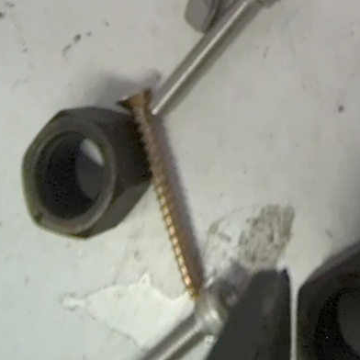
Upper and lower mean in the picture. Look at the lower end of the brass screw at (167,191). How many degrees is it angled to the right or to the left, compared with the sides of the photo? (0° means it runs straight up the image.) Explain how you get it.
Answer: Ends: lower (200,296); upper (137,92)
Result: Right by 17°
